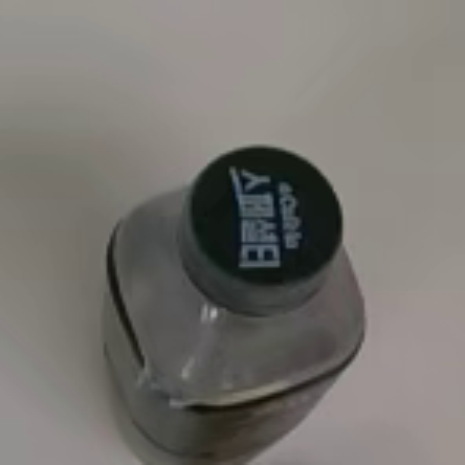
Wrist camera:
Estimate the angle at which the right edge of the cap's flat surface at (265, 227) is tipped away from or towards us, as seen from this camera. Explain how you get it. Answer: Normal (right, down, forward): x=0.11, y=-0.39, z=-0.91
Result: Away from us by 9 degrees
